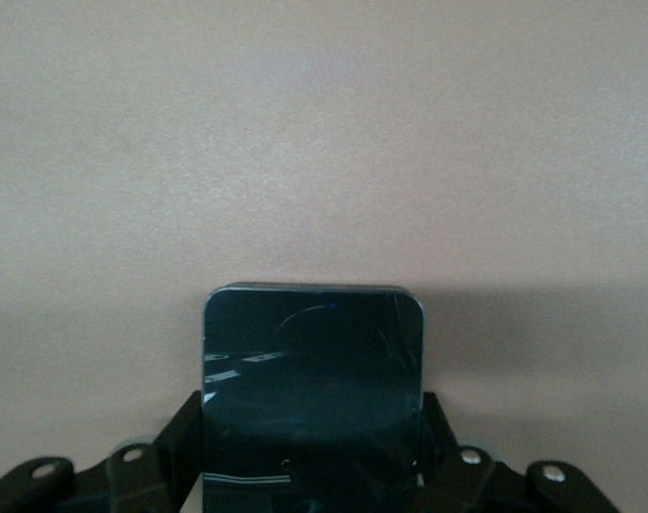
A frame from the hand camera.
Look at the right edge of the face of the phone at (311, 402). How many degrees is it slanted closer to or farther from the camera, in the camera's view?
Closer by 4°.

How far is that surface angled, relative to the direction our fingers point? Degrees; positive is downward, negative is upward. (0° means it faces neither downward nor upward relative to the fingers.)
-7

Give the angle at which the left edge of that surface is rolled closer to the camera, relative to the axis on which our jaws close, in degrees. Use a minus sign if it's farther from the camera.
0

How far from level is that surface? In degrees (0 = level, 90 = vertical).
2°.

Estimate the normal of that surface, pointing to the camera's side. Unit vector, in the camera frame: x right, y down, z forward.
[-0.05, 0.00, -1.00]

